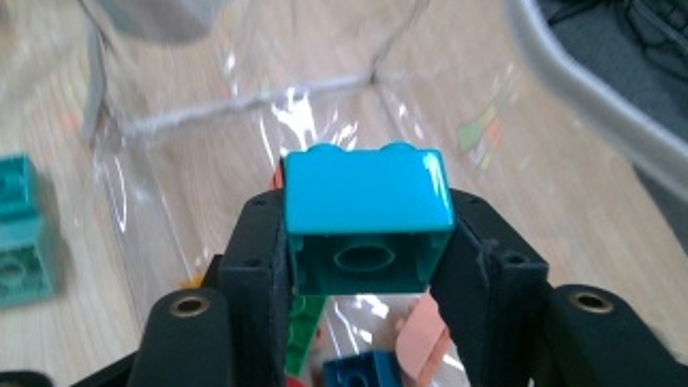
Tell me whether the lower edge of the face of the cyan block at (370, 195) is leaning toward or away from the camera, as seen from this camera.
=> toward the camera
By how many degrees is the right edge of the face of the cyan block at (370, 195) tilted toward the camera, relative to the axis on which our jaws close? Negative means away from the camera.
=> -1
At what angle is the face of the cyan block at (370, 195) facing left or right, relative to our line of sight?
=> 8° right
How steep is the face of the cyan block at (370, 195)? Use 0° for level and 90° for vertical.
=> 13°
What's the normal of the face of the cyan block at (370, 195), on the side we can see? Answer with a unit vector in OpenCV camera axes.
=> x=0.07, y=-0.50, z=-0.86
